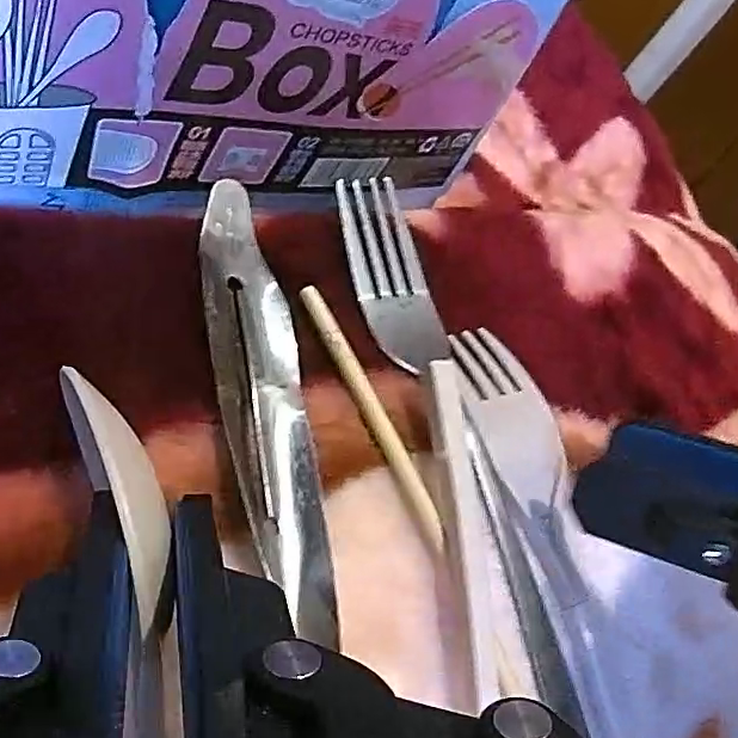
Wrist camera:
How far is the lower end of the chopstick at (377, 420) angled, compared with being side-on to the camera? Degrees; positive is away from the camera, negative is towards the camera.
-3

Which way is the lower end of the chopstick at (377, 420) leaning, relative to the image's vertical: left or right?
Right

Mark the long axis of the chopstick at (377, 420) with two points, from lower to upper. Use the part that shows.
(446, 555) and (305, 287)

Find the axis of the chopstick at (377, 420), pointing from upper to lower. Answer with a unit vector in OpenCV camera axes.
x=0.48, y=0.87, z=-0.12

